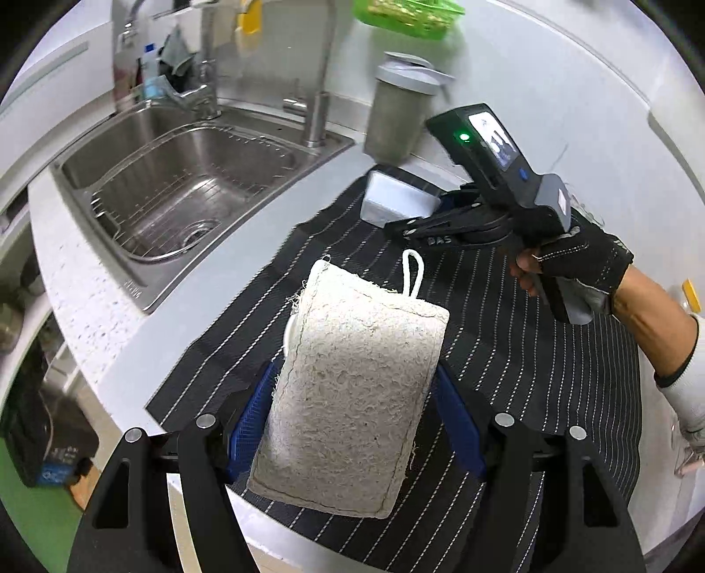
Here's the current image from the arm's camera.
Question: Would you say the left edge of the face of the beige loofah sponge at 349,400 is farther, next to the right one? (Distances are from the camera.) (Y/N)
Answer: N

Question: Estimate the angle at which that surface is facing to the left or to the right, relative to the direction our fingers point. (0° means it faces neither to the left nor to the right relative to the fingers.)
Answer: 15° right

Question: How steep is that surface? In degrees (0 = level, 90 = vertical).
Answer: 17°

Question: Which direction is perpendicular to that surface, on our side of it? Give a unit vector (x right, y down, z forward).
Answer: (0.22, -0.29, -0.93)

